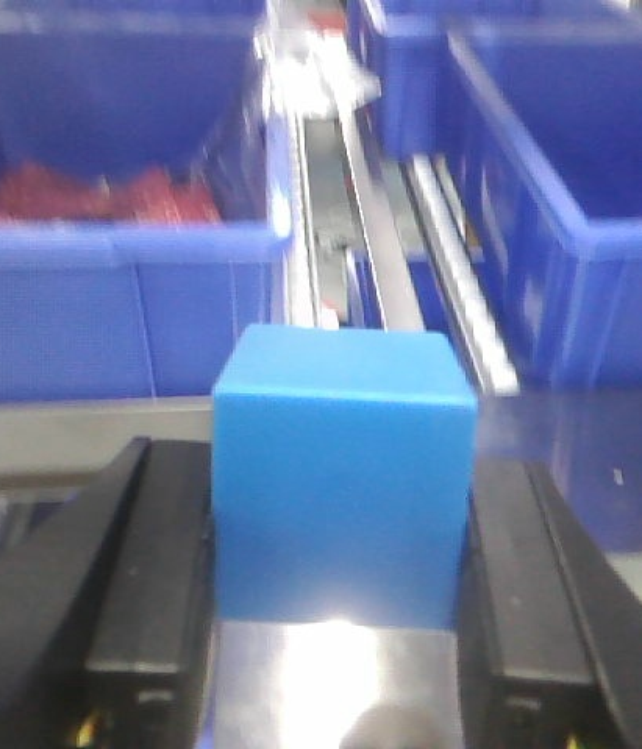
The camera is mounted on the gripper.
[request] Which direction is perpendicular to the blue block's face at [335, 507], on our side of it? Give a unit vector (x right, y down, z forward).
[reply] (-0.04, 0.52, -0.85)
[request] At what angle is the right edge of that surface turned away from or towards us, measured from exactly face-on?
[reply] towards by 2°
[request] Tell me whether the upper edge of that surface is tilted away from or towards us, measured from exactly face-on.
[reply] towards
